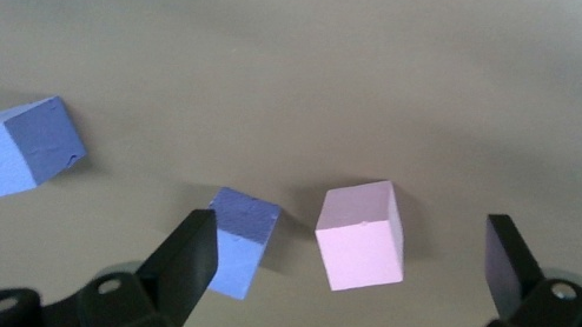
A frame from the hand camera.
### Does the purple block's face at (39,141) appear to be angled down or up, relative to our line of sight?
up

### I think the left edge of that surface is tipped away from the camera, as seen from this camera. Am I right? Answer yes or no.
no

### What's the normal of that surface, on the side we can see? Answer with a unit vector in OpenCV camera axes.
[0.91, -0.23, -0.35]

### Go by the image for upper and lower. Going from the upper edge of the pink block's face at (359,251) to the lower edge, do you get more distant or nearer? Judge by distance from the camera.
more distant

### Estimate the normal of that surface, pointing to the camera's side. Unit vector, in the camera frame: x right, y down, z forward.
[-0.21, 0.45, -0.87]

